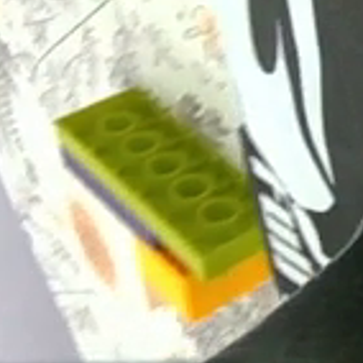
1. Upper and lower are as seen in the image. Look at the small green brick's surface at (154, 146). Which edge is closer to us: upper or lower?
lower
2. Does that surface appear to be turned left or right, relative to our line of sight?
left
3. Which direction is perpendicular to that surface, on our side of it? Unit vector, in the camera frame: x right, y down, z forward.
[-0.14, -0.79, -0.60]
